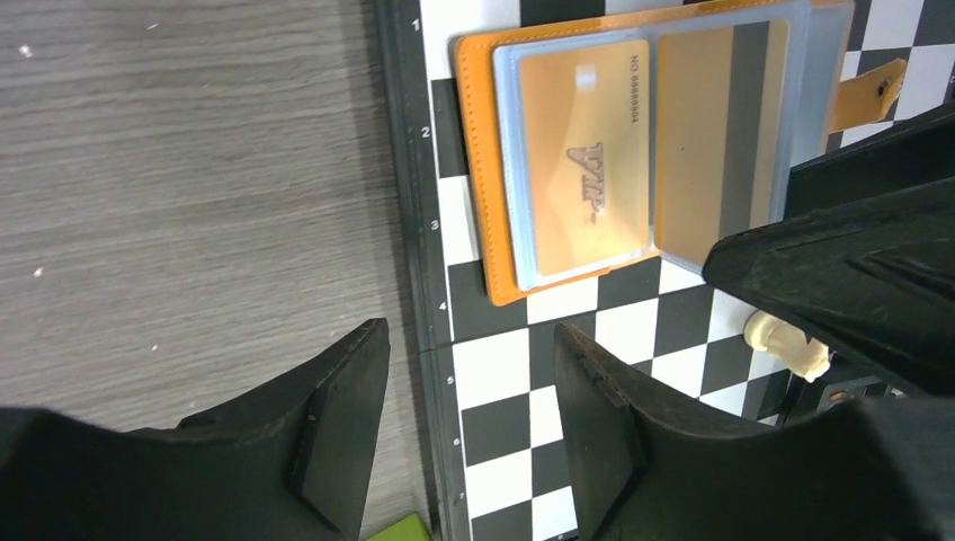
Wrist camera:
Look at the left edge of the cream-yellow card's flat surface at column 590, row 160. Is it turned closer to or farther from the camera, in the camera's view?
closer
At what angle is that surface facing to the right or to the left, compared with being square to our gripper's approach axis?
21° right
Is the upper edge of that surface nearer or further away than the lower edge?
nearer
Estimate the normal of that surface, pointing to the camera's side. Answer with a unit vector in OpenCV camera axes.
x=0.32, y=0.33, z=-0.89
